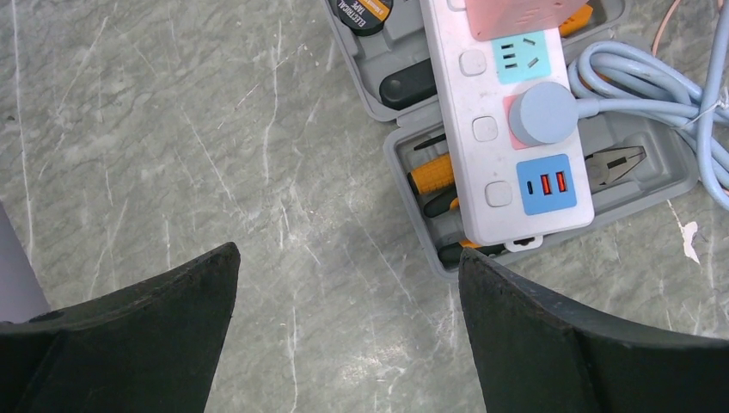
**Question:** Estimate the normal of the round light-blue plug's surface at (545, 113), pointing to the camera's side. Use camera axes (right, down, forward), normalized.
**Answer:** [0.01, 0.01, -1.00]

